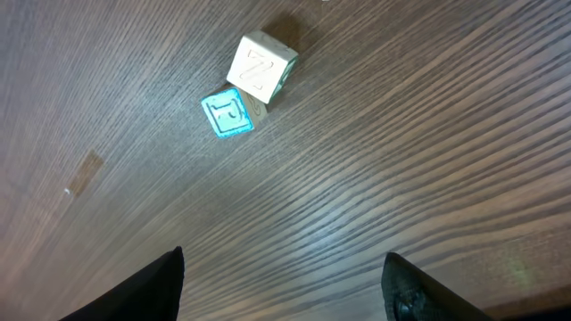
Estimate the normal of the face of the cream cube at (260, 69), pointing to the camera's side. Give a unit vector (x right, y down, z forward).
[-0.26, 0.46, -0.85]
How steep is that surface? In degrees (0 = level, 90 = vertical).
1 degree
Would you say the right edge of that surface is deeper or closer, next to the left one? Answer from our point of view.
Closer
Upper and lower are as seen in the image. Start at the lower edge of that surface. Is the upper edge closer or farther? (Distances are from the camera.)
Closer
